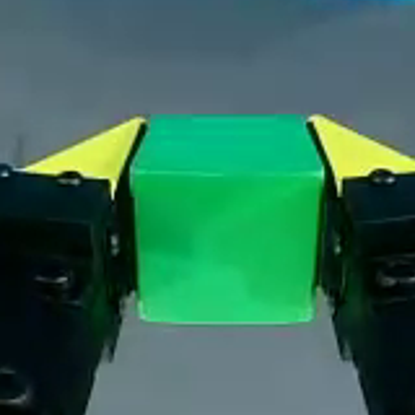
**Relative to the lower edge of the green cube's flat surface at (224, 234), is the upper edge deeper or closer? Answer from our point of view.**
Closer

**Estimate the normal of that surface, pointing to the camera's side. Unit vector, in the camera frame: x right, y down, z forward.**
[-0.01, 0.44, -0.90]

